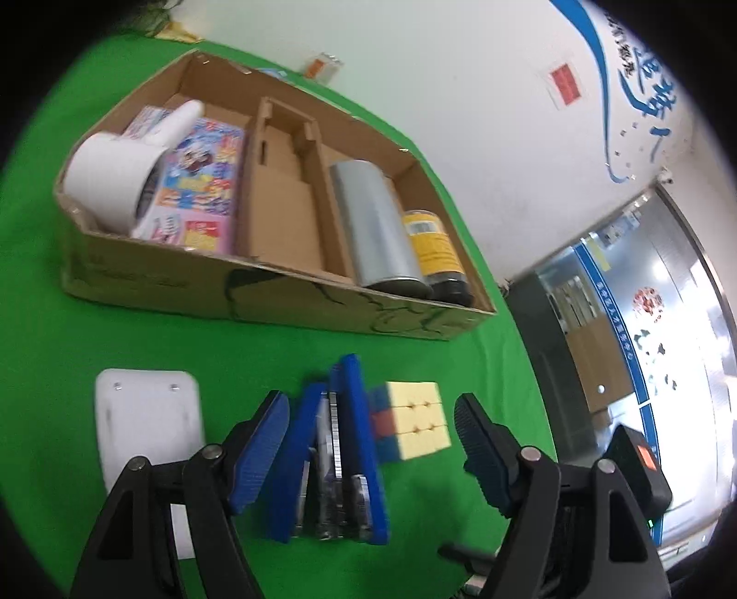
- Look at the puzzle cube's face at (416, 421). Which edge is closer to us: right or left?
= Left
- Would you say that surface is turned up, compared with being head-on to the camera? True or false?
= True
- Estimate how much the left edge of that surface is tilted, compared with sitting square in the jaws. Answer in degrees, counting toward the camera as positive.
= 32
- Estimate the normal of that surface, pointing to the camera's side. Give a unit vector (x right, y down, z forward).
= x=0.54, y=-0.44, z=-0.72
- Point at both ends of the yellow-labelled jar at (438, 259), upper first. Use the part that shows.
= (415, 207) and (458, 312)
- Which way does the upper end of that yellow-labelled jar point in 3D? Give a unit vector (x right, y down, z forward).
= x=-0.26, y=-0.90, z=0.34
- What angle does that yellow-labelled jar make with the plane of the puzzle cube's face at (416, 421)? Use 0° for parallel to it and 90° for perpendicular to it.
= 0°
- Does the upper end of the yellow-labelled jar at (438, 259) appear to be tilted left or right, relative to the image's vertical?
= Left
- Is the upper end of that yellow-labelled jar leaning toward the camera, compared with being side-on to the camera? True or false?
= False
